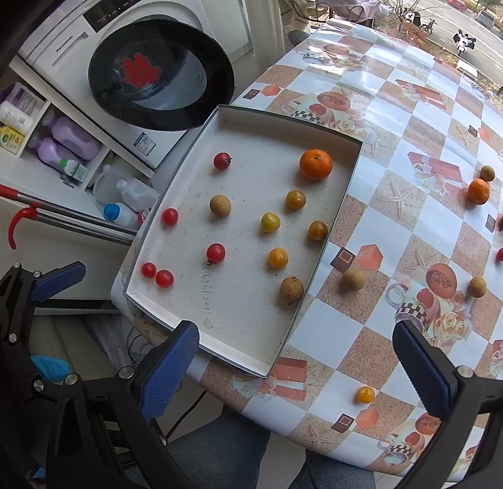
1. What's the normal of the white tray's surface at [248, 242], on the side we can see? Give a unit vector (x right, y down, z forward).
(-0.23, -0.19, -0.96)
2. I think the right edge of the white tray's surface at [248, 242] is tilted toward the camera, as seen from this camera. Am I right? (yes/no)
Yes
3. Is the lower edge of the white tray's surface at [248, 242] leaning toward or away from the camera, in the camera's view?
Toward the camera
